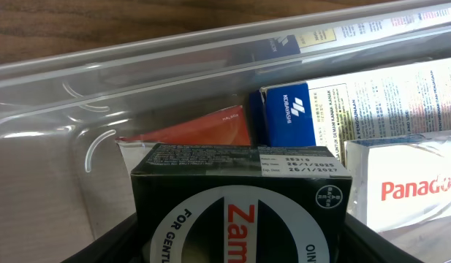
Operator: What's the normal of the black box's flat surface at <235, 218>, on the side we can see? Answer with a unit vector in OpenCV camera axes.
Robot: x=-0.03, y=0.27, z=-0.96
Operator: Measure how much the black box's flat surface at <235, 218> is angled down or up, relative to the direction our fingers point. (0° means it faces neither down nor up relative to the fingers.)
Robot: 10 deg up.
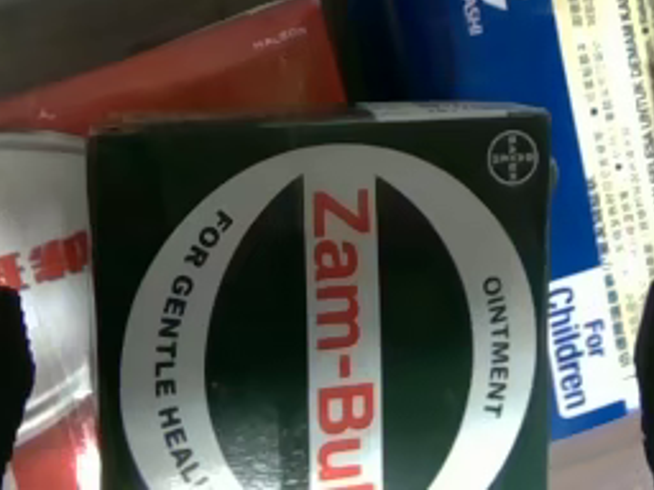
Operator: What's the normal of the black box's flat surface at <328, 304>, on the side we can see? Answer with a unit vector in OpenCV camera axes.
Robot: x=0.22, y=0.22, z=-0.95
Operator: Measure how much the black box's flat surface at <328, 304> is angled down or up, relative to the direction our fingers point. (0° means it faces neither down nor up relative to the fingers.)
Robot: 27 deg up.
